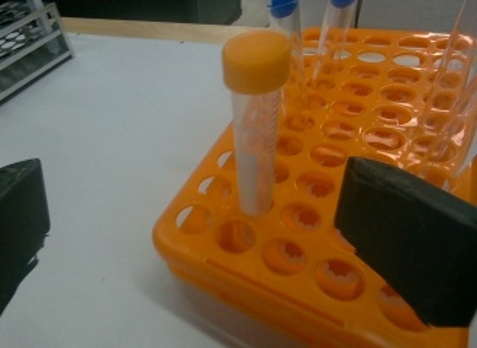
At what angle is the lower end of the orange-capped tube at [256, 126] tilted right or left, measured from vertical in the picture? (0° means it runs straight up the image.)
Left by 1 degree.

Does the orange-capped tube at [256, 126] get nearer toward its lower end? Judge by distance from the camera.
No.

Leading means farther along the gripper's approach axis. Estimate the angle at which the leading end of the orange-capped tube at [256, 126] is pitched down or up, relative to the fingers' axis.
Down by 58 degrees.

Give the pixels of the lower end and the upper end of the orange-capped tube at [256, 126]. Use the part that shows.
[254, 215] and [257, 30]

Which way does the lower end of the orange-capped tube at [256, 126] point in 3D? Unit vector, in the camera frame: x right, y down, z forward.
x=0.03, y=0.63, z=0.77

